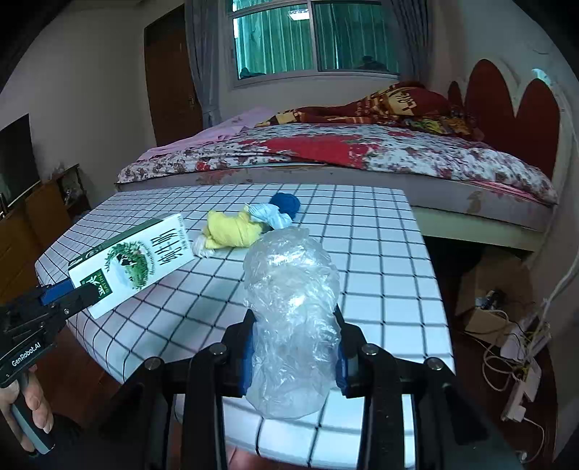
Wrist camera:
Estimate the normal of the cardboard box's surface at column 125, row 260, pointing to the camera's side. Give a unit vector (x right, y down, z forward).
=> [0.69, 0.18, -0.70]
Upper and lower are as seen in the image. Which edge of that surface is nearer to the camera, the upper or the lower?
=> Upper.
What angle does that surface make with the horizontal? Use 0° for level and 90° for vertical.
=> 81 deg.
